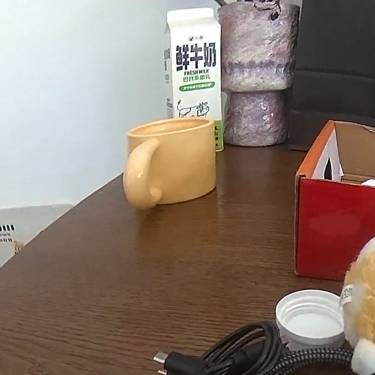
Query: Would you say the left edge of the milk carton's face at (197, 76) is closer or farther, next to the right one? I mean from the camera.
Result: Closer.
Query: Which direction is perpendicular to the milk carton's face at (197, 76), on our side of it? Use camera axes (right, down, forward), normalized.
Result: x=0.21, y=0.27, z=-0.94
